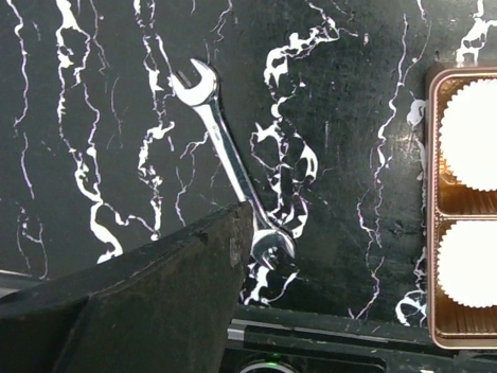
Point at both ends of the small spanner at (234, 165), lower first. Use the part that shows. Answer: (282, 264) and (185, 60)
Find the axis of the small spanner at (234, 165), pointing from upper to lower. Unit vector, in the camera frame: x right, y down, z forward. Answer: (0.41, 0.88, 0.25)
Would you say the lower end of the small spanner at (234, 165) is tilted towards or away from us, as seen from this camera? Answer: away
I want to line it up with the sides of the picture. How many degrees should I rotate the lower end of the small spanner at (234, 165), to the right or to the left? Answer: turn it left by 26°
